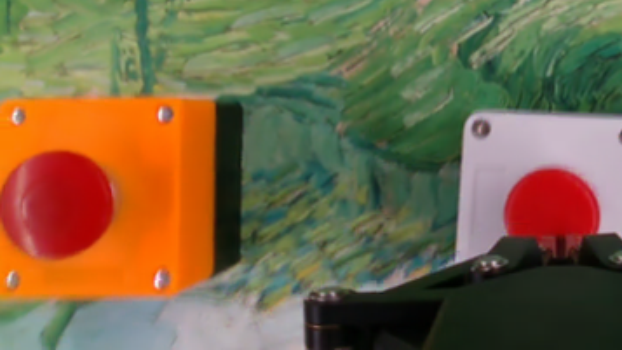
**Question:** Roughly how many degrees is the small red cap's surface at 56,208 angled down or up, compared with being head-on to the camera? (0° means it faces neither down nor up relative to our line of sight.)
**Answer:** 4° down.

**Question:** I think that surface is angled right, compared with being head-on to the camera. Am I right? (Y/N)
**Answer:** N

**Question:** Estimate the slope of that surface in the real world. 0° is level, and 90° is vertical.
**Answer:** 5°.

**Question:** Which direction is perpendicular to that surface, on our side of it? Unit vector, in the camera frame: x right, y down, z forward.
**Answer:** x=-0.22, y=0.04, z=-0.98

